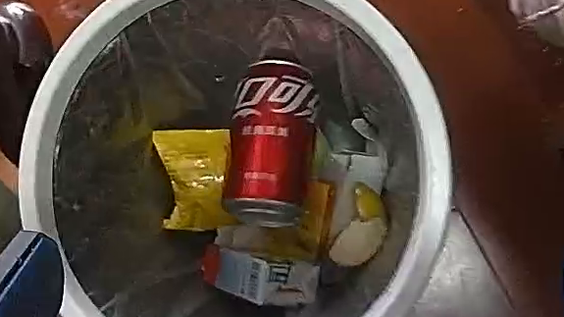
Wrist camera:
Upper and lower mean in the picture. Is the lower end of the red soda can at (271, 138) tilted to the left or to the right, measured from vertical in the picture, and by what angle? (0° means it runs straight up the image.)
left by 7°
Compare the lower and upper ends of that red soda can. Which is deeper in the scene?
upper
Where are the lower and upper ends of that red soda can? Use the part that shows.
(261, 228) and (282, 47)
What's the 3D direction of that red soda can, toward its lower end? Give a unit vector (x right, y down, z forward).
(-0.11, 0.97, -0.20)
